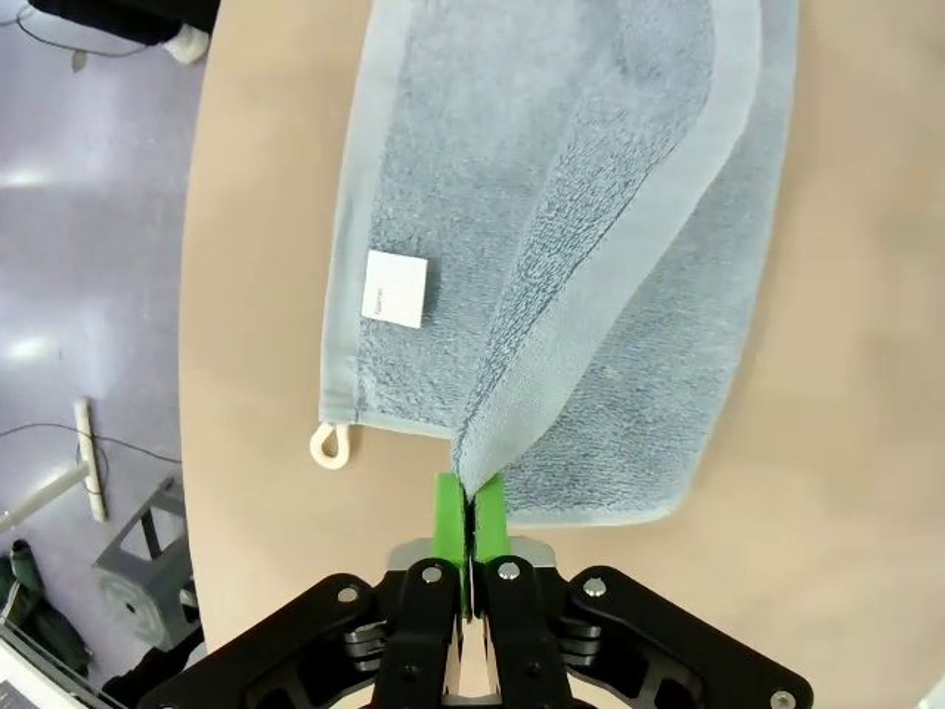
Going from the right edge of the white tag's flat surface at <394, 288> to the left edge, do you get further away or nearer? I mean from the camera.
Further away
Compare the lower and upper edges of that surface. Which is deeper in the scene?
The lower edge
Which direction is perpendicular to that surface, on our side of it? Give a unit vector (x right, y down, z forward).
(-0.25, 0.26, -0.93)
